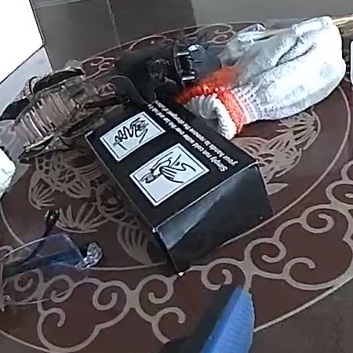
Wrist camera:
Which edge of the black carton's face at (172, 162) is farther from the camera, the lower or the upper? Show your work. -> Normal (right, down, forward): (-0.33, -0.71, -0.63)
Result: the upper edge
